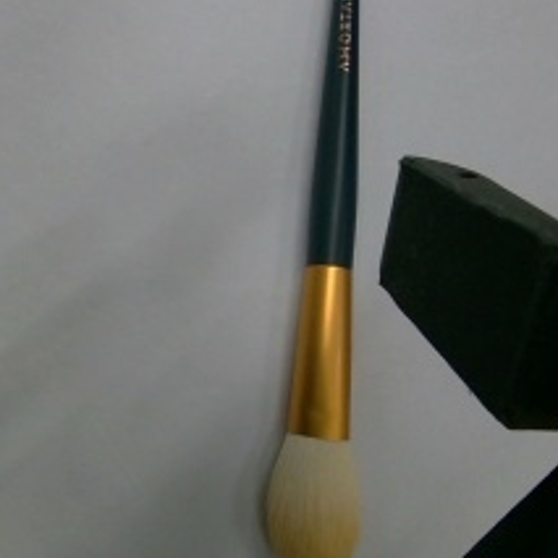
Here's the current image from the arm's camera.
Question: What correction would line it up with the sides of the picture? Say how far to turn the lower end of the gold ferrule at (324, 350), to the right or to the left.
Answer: Turn it 3 degrees right.

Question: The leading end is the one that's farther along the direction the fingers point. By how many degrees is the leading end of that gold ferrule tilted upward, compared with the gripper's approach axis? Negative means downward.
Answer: 61

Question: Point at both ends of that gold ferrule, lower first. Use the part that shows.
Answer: (319, 438) and (328, 265)

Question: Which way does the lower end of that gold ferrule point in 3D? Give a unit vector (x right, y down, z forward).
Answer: [-0.07, 0.99, -0.16]

